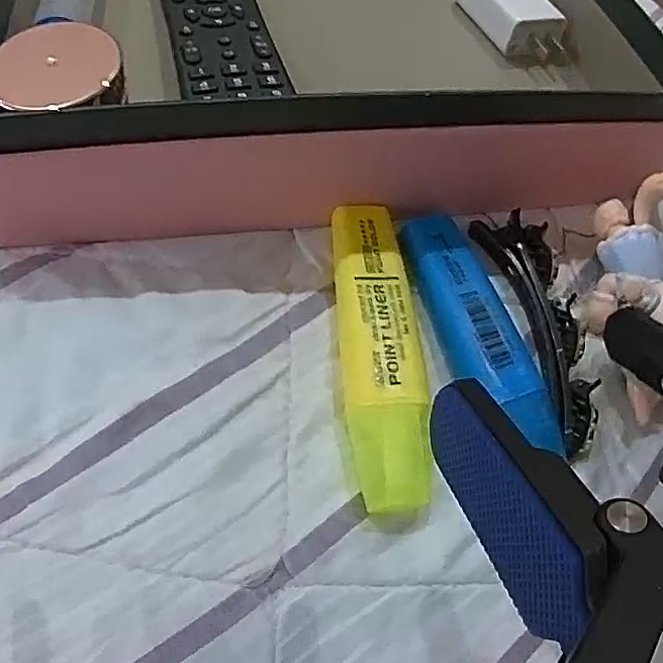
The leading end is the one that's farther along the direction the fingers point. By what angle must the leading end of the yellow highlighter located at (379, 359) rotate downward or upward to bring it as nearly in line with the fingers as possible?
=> turn it 35° down
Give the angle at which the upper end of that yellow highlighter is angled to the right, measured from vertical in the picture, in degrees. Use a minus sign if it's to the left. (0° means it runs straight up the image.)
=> -5
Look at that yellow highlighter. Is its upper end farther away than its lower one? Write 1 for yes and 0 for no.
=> 1
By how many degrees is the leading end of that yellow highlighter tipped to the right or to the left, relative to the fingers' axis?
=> 6° right
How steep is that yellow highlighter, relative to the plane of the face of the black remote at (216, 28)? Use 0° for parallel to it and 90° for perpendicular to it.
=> 1°
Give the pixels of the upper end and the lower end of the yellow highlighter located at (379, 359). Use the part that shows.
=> (359, 203) and (389, 514)
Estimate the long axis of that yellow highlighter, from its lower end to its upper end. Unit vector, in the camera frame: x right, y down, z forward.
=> x=-0.07, y=-0.88, z=0.47
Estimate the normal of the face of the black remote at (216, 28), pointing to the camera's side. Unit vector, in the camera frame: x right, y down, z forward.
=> x=0.17, y=-0.48, z=-0.86
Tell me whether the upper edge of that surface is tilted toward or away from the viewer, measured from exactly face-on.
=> away
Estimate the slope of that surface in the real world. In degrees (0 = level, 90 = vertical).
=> 2°
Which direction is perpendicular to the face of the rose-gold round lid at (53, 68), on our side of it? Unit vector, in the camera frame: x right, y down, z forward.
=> x=0.19, y=-0.42, z=-0.89
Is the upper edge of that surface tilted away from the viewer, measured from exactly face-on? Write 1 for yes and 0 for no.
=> 1
